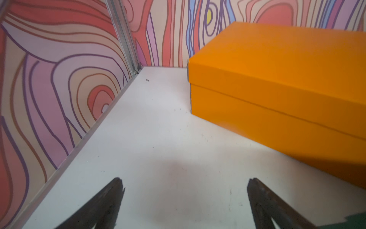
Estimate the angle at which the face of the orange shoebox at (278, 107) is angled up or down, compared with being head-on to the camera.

down by 37 degrees

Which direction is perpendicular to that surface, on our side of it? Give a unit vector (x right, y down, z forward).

(-0.54, 0.63, -0.56)

